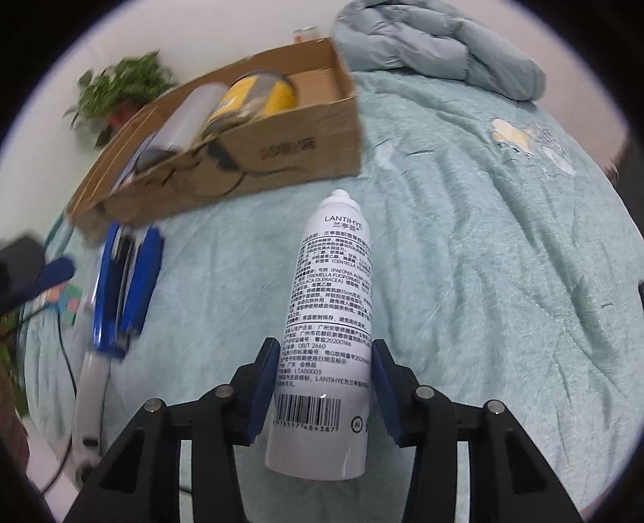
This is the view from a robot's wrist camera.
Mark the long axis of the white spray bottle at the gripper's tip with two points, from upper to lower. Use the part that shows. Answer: (x=341, y=190) and (x=311, y=480)
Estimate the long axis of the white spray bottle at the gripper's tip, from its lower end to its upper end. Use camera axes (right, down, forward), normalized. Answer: [0.10, -0.81, 0.57]
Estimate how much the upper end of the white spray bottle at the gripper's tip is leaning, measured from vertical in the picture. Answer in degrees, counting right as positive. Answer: 6
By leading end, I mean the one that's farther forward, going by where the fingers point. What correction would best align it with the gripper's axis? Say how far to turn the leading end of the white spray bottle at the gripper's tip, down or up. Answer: Turn it 44 degrees down.
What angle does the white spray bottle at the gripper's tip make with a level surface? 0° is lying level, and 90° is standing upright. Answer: 4 degrees.
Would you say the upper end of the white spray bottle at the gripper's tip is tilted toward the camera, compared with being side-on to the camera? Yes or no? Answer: No.
